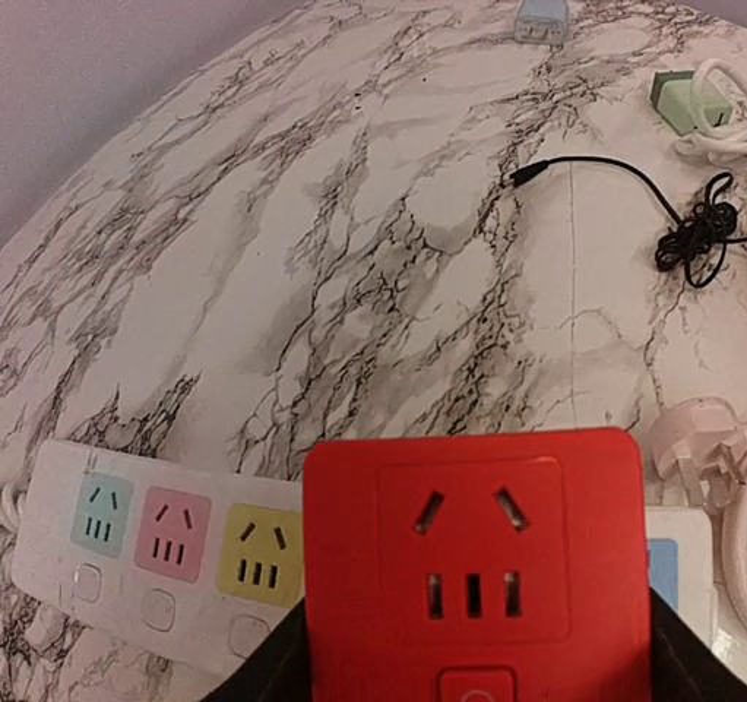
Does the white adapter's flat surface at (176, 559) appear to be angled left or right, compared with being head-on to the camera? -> Left.
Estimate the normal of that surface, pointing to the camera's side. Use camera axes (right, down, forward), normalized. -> (-0.24, -0.47, -0.85)
